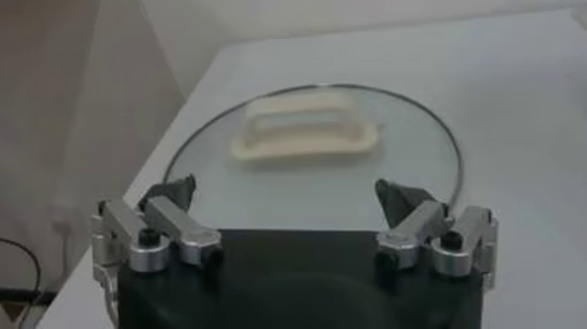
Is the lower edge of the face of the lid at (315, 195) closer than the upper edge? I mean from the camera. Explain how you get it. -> Normal (right, down, forward): [-0.15, -0.76, -0.64]
Result: yes
